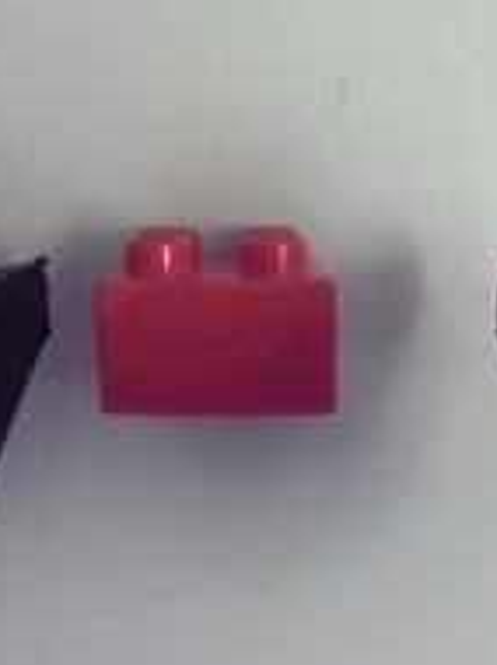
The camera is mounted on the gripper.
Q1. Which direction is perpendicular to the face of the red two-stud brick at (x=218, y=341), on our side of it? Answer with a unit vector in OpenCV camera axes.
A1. [0.03, 0.24, -0.97]

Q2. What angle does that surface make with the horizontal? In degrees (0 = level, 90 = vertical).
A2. 2 deg

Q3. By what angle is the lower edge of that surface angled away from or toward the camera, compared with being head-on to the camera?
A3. 14 deg away

